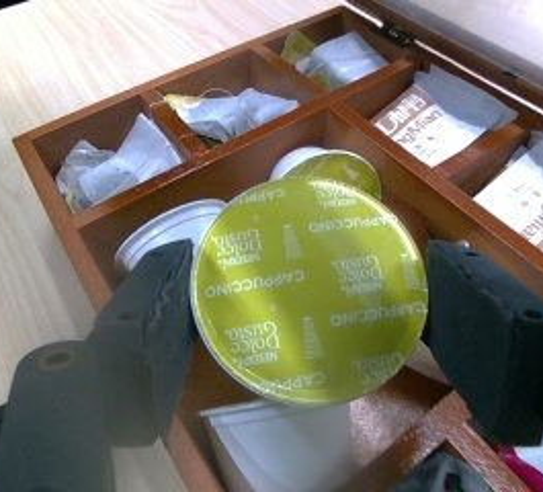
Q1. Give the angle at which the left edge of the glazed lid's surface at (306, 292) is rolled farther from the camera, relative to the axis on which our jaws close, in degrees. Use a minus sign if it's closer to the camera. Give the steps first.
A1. Normal (right, down, forward): [-0.04, -0.30, -0.95]
Line between the fingertips: [1.00, 0.01, 0.01]
Result: 3

